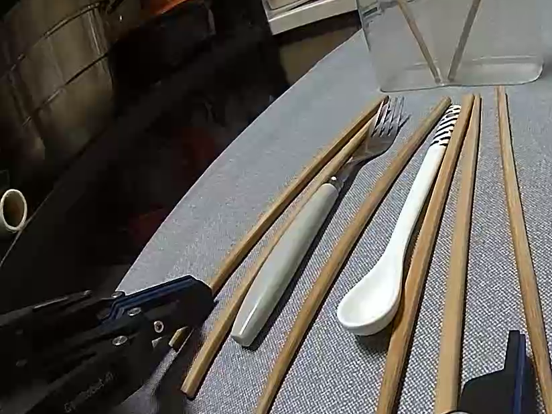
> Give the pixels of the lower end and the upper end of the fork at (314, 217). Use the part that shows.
(234, 340) and (408, 102)
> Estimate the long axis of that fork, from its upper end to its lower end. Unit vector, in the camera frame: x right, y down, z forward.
x=-0.53, y=0.59, z=-0.61
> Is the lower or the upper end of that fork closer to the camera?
Lower.
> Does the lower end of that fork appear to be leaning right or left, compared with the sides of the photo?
Left.
